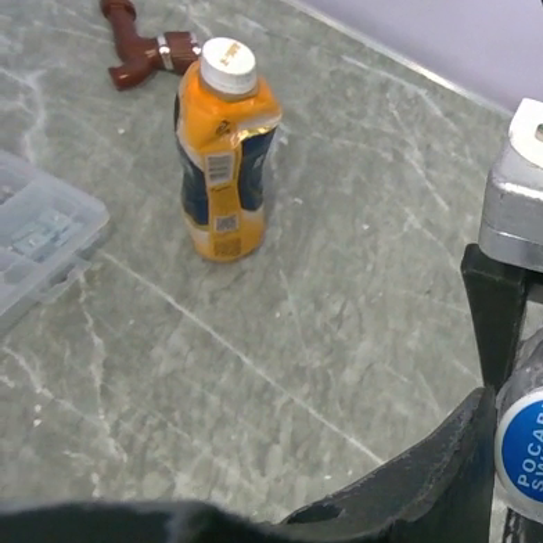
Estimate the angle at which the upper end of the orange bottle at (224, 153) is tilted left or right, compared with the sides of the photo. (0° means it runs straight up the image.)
1° right
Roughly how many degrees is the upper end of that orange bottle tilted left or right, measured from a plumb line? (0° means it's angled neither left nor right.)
1° left
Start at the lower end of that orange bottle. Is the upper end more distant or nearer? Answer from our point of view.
nearer
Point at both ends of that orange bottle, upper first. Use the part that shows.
(227, 38) and (222, 260)
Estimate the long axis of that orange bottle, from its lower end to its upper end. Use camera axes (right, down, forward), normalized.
x=0.08, y=-0.59, z=-0.81
